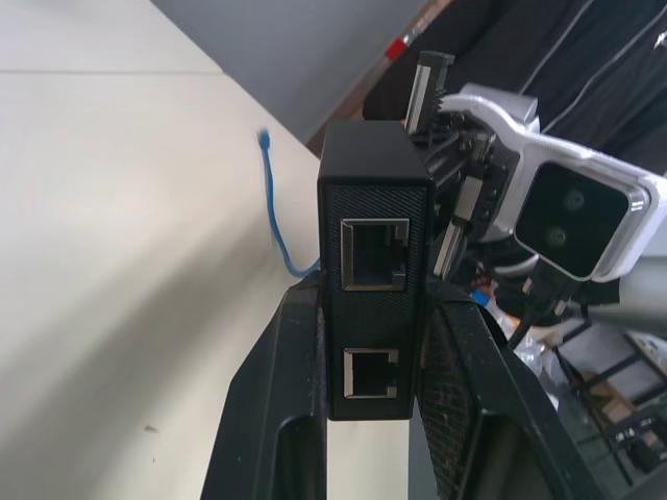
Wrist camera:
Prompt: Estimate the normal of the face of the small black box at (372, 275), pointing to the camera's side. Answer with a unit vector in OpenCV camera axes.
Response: (-0.08, 0.25, -0.96)

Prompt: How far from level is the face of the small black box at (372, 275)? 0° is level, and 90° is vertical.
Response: 79°

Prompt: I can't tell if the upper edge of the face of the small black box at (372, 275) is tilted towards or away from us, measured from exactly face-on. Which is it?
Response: towards

